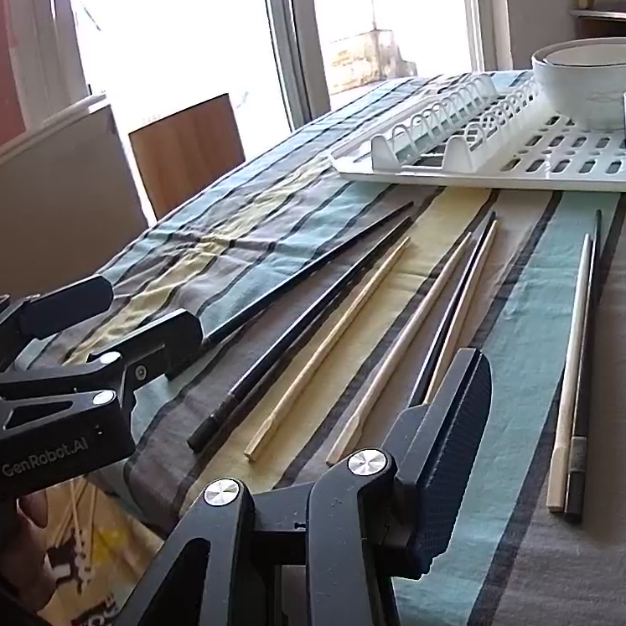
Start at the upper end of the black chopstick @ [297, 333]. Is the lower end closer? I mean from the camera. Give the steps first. Ends: lower [194, 452]; upper [410, 218]
Axis, upper to lower (right, down, forward): x=-0.60, y=0.60, z=-0.52
Result: Yep
